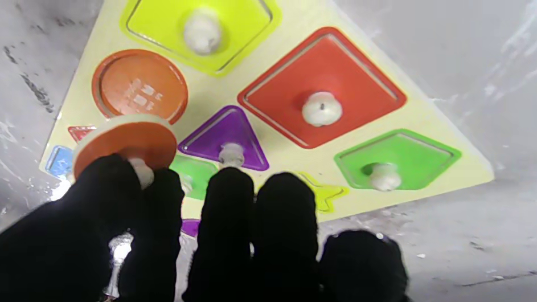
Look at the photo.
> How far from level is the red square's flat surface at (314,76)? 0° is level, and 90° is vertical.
2 deg.
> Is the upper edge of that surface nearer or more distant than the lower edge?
Nearer.
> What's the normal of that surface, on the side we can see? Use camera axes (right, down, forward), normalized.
(-0.06, 0.77, -0.63)
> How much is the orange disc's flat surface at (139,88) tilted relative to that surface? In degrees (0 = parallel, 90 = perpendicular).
1 deg.
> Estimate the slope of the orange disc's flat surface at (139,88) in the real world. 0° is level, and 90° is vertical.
2 deg.
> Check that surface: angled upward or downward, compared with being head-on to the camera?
Down.
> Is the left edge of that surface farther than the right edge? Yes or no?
Yes.
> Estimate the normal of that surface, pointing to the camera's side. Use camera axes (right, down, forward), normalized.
(-0.08, 0.77, -0.63)
